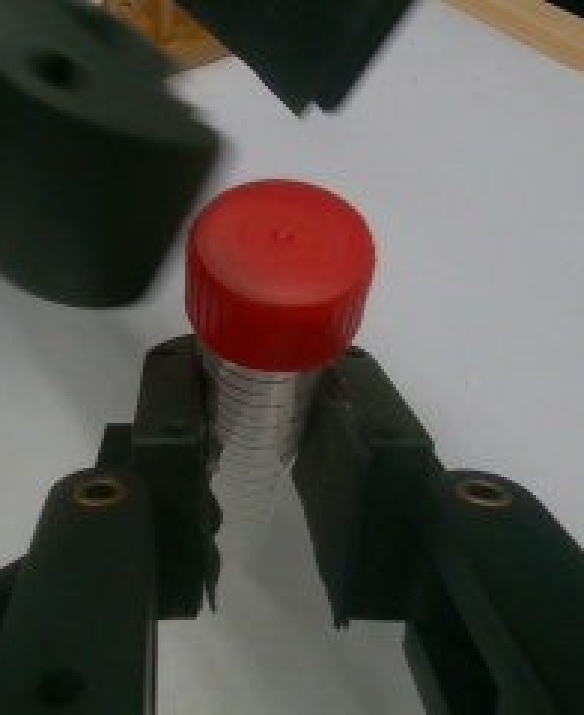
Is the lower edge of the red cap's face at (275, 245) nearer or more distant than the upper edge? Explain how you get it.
Normal (right, down, forward): (0.15, -0.48, -0.86)
Result: nearer

